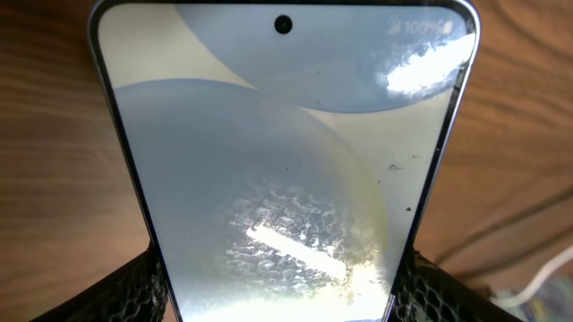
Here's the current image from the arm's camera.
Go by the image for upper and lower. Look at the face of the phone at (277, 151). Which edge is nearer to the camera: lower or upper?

Upper.

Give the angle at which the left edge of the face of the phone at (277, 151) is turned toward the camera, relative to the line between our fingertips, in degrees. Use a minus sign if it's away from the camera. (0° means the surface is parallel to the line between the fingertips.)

1

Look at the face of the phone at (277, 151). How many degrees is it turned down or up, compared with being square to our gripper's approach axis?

3 deg down.

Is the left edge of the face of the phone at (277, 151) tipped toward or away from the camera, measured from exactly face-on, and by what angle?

1 deg away.

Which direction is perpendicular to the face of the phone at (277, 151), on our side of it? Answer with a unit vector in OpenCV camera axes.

[0.00, 0.49, -0.87]

